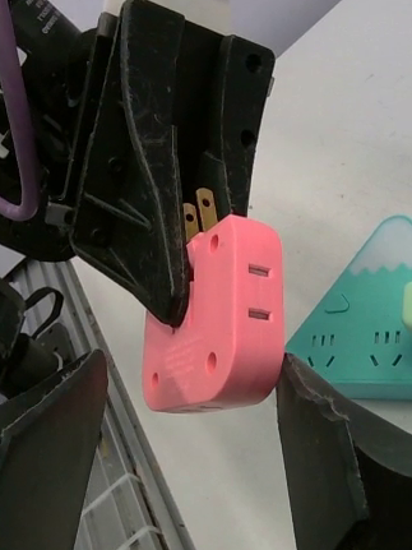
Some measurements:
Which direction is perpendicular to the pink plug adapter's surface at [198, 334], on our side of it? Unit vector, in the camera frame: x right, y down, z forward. (-0.87, -0.18, -0.46)
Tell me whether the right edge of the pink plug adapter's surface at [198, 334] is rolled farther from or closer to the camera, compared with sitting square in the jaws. Closer
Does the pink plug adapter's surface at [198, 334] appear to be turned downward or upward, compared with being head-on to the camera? Up
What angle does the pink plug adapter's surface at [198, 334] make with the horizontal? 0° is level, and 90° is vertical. 32°
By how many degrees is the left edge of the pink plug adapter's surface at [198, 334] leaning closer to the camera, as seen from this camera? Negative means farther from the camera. -62
